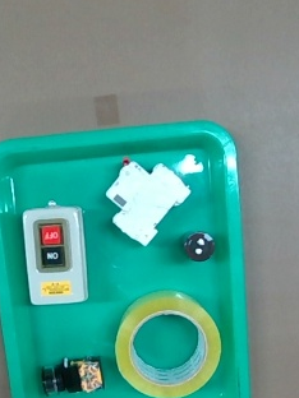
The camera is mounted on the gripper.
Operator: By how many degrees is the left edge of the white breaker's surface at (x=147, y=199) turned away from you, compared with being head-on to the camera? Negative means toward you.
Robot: -4
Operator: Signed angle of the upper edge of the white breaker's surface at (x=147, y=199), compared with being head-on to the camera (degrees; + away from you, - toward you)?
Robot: 2
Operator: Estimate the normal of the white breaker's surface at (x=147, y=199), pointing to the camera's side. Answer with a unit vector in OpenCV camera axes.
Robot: (0.07, -0.04, -1.00)
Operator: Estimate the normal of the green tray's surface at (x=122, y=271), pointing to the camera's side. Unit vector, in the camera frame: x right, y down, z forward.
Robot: (0.05, -0.03, -1.00)
